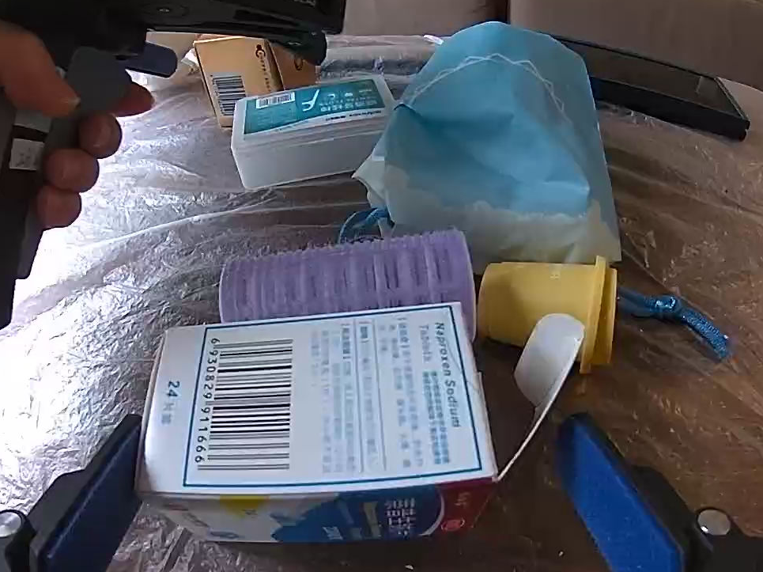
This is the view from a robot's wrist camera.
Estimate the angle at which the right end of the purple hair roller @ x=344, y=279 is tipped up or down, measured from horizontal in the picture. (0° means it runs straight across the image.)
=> Up by 8°.
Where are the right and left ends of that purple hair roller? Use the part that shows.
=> x=471, y=261 and x=217, y=298
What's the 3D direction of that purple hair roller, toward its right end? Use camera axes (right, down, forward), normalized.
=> [0.99, -0.14, 0.01]
